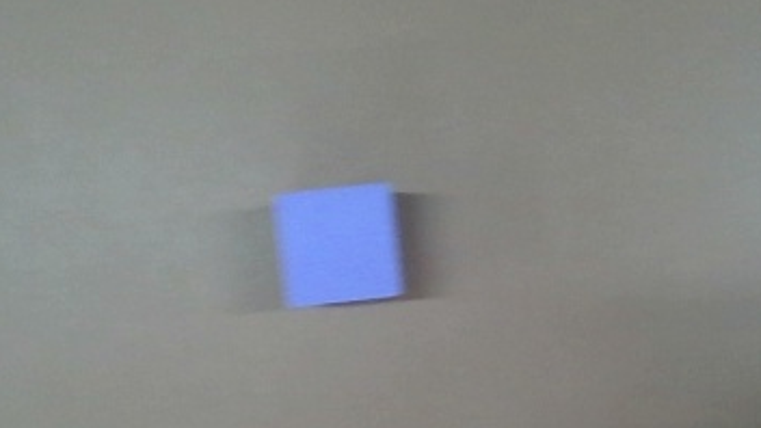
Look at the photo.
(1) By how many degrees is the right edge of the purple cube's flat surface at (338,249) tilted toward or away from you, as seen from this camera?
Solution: 4° toward
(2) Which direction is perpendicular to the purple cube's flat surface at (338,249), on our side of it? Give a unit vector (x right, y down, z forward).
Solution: x=-0.02, y=-0.01, z=-1.00
